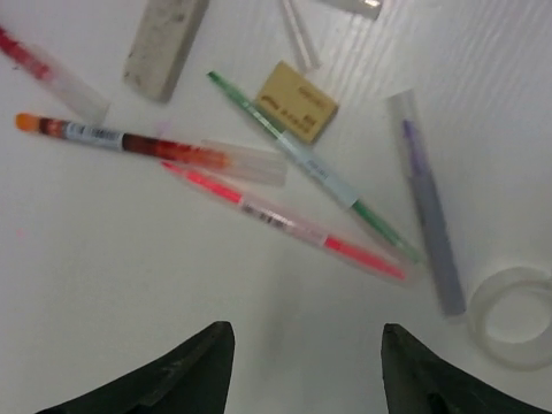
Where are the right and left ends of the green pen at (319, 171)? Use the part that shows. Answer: (419, 261) and (210, 72)
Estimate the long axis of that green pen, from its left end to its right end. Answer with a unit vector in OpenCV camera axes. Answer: x=0.76, y=0.65, z=-0.02
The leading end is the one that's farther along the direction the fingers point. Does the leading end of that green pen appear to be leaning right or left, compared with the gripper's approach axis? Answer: left
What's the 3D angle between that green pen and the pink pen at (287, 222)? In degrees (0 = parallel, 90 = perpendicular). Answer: 16 degrees
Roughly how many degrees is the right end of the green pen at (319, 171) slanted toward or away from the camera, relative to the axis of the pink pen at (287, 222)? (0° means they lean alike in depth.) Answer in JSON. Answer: {"direction": "away", "degrees": 3}
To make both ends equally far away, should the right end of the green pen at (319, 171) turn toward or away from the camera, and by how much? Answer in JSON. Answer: {"turn": "none", "degrees": 0}
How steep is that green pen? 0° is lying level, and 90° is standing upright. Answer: 1 degree
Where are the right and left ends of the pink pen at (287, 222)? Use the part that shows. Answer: (405, 278) and (162, 163)
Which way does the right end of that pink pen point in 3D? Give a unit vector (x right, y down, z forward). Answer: x=0.90, y=0.42, z=-0.11
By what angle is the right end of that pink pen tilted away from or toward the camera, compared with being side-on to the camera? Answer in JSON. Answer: {"direction": "toward", "degrees": 4}
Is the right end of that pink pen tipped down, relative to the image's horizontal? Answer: yes
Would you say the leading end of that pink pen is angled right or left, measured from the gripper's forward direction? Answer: left
